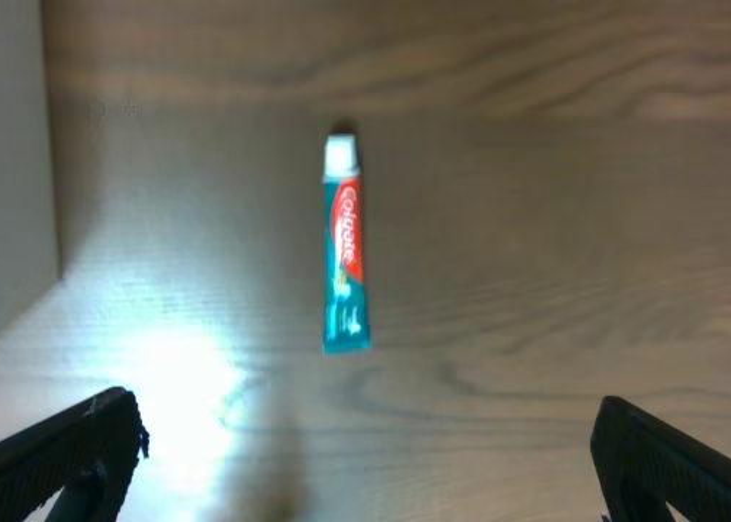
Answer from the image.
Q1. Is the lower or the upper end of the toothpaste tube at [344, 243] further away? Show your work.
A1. Ends: lower [348, 352]; upper [341, 134]
Axis, upper to lower (right, down, forward): (0.01, 0.93, 0.37)
Result: Lower.

